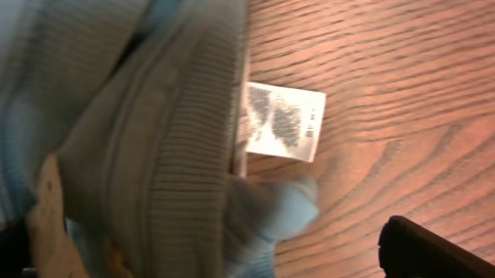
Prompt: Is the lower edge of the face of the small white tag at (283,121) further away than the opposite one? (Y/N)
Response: Y

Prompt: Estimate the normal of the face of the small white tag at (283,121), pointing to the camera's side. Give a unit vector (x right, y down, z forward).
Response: [0.05, 0.36, -0.93]

